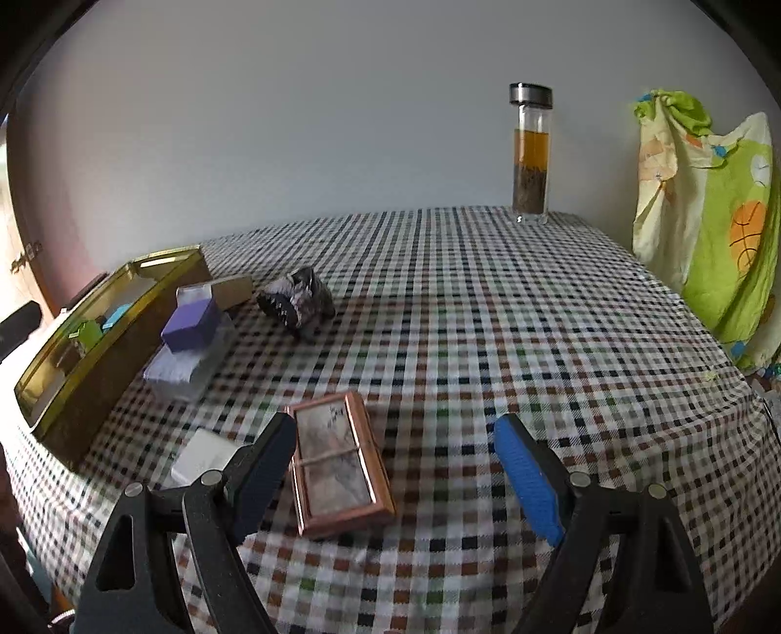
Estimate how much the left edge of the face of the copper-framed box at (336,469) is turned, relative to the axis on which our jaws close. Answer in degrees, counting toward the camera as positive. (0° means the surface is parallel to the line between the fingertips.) -6
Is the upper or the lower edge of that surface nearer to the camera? the lower edge
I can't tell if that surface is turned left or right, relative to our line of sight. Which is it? left
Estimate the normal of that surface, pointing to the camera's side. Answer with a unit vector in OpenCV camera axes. x=-0.11, y=-0.79, z=-0.60
